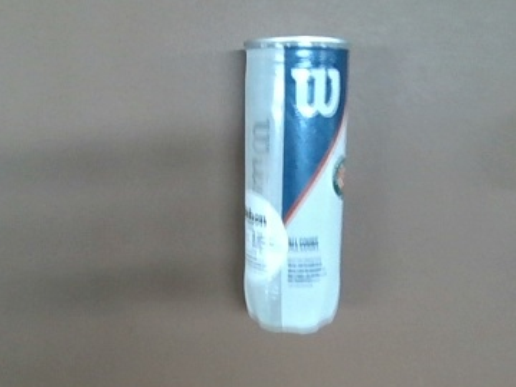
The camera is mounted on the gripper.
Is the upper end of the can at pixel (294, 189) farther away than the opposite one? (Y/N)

N

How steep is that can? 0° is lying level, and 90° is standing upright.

0°

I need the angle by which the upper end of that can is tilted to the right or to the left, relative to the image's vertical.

0°

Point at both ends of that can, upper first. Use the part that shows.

(293, 36) and (294, 332)

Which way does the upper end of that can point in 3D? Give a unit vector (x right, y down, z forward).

(-0.02, -0.99, -0.17)

